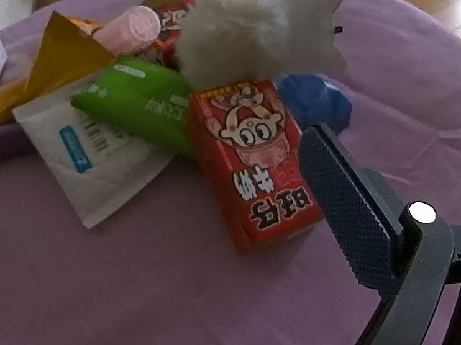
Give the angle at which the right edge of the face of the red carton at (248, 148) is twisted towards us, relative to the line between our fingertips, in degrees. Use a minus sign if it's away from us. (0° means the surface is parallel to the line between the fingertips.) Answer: 6
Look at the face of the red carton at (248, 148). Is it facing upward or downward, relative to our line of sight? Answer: Upward.
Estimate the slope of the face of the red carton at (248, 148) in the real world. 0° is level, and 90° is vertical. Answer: 20°.
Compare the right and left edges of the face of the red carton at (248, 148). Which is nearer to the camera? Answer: The left edge.
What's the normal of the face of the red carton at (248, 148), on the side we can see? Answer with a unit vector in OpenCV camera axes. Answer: x=0.11, y=-0.33, z=-0.94
